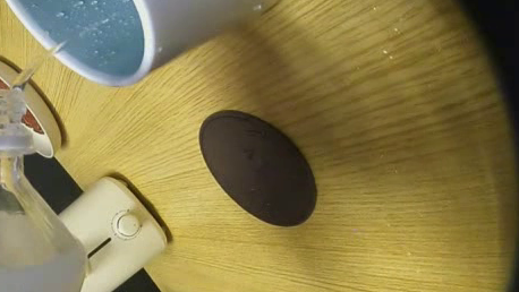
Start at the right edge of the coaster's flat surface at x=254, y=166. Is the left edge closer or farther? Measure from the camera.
Farther
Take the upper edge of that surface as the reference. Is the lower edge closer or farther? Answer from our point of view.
Farther
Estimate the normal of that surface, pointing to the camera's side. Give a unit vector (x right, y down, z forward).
(-0.56, 0.49, -0.67)
